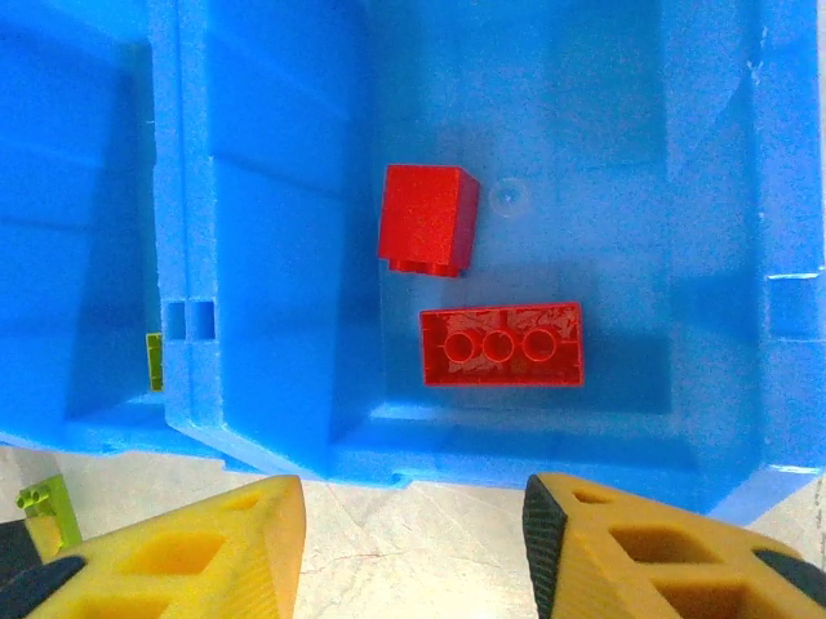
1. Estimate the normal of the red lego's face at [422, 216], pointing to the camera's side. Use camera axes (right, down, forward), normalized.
(-0.35, 0.01, -0.94)
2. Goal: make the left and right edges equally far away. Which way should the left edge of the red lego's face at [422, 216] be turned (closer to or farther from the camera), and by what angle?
turn it closer to the camera by 20 degrees
